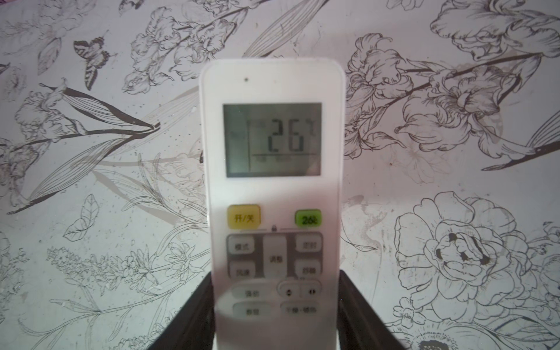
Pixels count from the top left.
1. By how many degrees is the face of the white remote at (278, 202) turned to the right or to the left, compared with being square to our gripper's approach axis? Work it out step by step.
Normal (right, down, forward): x=0.04, y=0.14, z=-0.99
Fingers: x=-0.03, y=-0.47, z=0.88
Result: right by 1°
